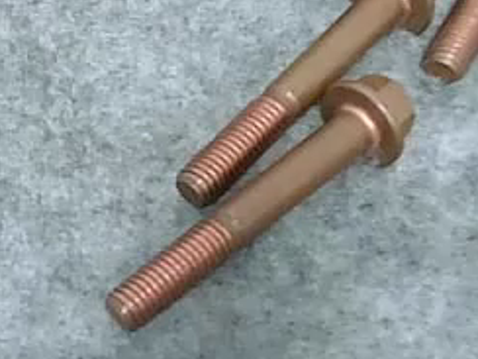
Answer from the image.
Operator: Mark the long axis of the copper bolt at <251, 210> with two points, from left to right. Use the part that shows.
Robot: <115, 319> and <402, 89>
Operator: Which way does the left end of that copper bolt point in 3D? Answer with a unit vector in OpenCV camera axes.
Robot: x=-0.71, y=0.57, z=-0.41
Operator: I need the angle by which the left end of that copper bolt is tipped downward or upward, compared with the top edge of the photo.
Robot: down by 39 degrees
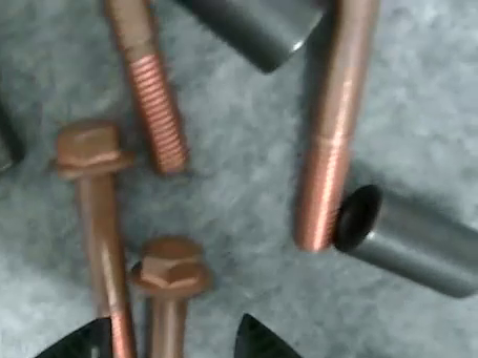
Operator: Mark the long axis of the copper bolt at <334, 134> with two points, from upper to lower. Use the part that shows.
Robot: <359, 0> and <311, 251>
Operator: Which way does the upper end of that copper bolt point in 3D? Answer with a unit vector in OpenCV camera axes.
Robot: x=0.09, y=-0.96, z=-0.28
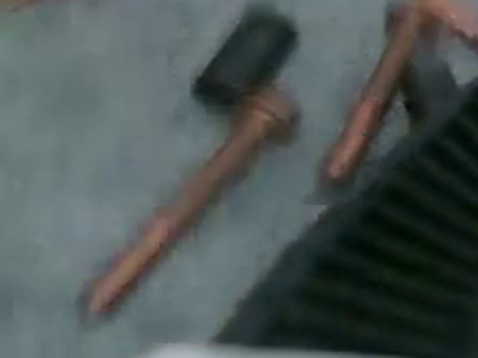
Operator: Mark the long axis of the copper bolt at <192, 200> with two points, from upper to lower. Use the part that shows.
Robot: <287, 95> and <87, 316>
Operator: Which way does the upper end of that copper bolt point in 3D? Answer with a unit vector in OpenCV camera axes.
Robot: x=0.59, y=-0.72, z=0.38
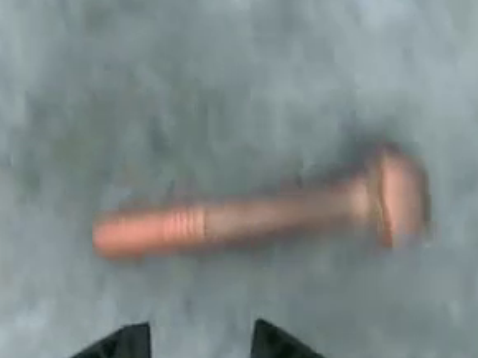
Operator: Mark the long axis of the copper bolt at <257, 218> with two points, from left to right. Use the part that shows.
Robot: <93, 243> and <428, 191>
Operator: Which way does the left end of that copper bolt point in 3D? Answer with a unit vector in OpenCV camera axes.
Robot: x=-0.91, y=0.16, z=0.39
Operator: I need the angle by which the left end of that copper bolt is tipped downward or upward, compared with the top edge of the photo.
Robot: down by 9 degrees
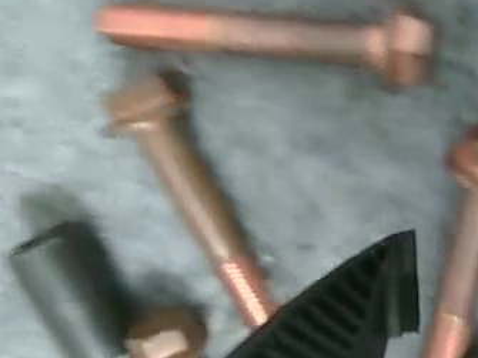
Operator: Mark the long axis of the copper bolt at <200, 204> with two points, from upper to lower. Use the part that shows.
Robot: <130, 84> and <267, 320>
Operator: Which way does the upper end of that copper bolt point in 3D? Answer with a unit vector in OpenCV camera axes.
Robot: x=-0.45, y=-0.86, z=-0.24
